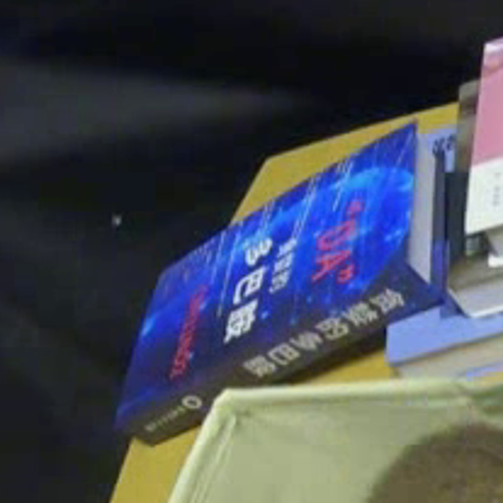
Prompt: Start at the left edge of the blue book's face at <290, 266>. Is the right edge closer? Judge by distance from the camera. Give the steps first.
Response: Normal (right, down, forward): x=-0.67, y=-0.62, z=-0.41
Result: Yes.

